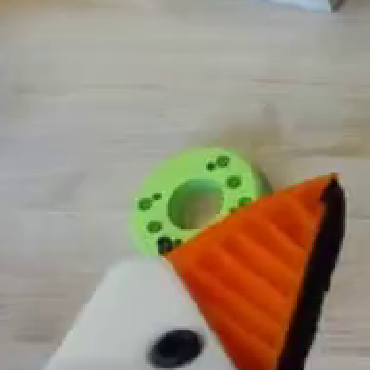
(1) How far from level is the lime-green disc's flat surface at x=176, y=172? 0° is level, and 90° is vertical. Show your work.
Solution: Normal (right, down, forward): x=-0.41, y=-0.42, z=-0.81
Up: x=-0.41, y=-0.42, z=-0.81
Result: 0°
